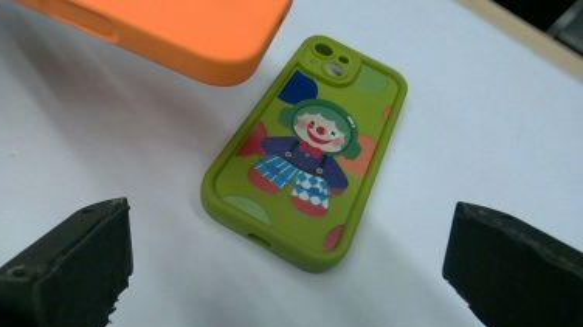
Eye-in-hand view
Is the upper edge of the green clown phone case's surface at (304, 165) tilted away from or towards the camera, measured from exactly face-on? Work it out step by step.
Normal (right, down, forward): [0.26, -0.55, -0.80]
Result: away
